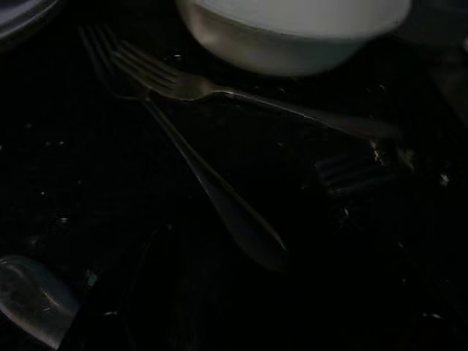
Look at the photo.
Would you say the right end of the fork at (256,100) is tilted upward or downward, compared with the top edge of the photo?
down
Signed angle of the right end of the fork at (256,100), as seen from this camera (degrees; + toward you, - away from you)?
-3
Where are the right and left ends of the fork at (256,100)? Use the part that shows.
(401,136) and (111,66)
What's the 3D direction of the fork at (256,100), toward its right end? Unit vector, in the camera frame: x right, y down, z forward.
[0.97, 0.23, 0.02]
